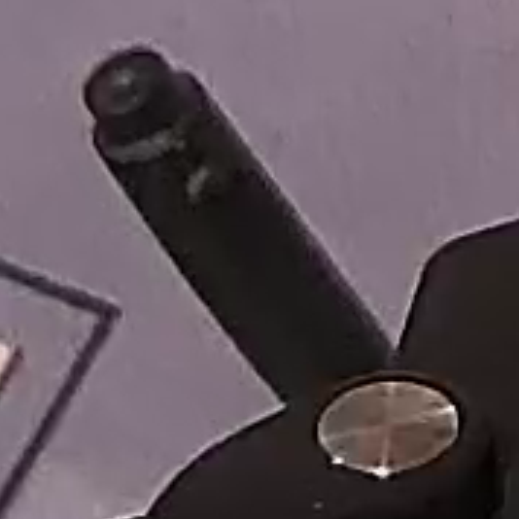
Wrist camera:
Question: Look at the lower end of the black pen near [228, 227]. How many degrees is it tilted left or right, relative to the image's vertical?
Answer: 37 deg right

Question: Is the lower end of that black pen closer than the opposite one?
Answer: no

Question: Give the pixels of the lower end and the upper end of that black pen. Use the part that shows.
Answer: [358, 394] and [105, 55]

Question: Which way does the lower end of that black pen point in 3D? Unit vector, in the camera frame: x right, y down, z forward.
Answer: x=0.49, y=0.66, z=0.57

